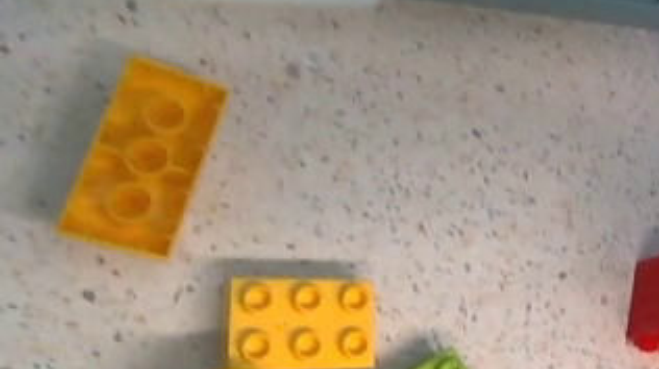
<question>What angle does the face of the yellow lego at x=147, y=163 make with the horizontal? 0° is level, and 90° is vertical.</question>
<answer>2 degrees</answer>
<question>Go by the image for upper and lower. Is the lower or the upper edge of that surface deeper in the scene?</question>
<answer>the upper edge</answer>
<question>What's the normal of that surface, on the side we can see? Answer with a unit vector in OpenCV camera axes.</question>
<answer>x=0.30, y=-0.25, z=-0.92</answer>
